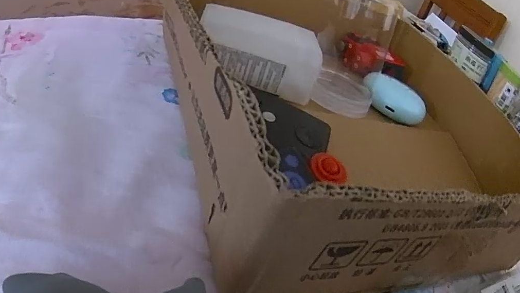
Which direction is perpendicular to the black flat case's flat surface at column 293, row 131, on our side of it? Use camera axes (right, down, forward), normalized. [0.36, -0.68, -0.63]
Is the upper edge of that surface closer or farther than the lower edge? Farther
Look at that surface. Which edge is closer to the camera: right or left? Left
